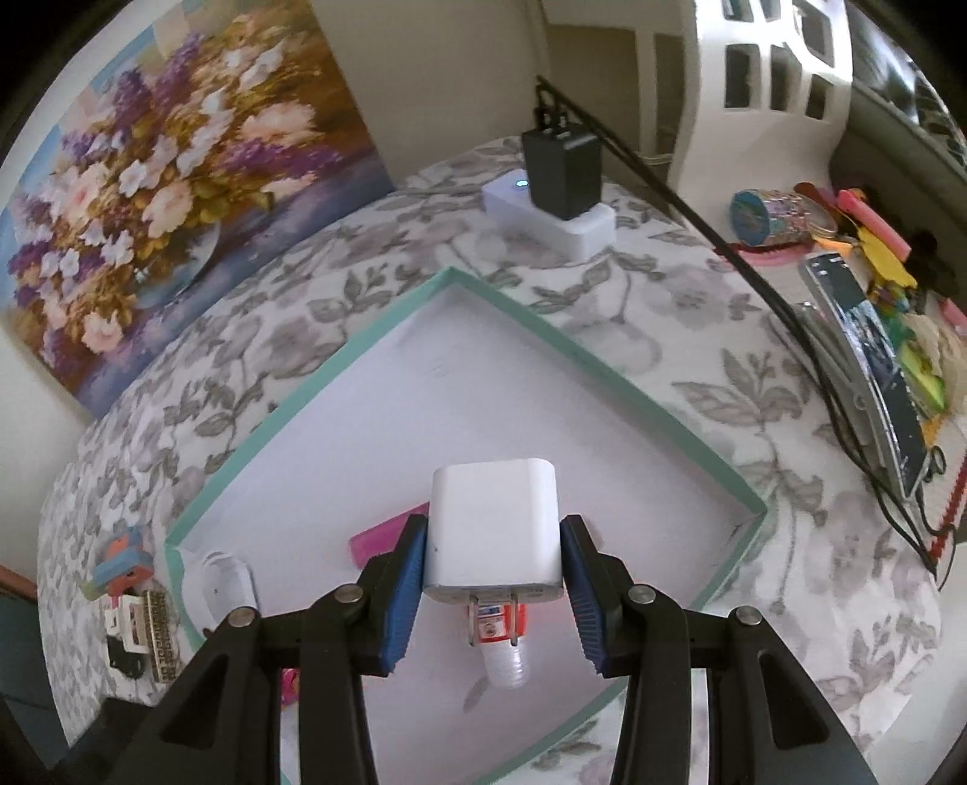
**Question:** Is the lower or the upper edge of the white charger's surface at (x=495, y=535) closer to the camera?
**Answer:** the lower edge

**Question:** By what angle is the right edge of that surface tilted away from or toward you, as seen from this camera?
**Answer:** toward me by 2 degrees

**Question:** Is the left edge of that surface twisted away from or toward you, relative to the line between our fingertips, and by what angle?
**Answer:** away from me by 3 degrees

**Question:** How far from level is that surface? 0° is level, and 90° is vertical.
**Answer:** 8 degrees

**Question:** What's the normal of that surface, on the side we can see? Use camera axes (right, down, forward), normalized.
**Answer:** [-0.07, -0.53, -0.85]

